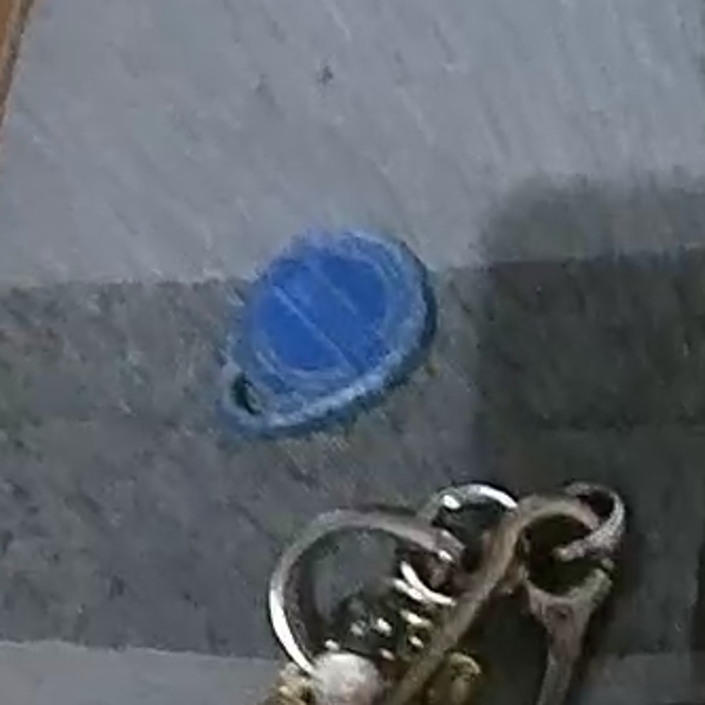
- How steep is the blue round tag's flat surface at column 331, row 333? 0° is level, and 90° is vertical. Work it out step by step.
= Normal (right, down, forward): x=-0.33, y=-0.38, z=-0.86
Up: x=-0.36, y=-0.40, z=-0.84
Result: 2 deg
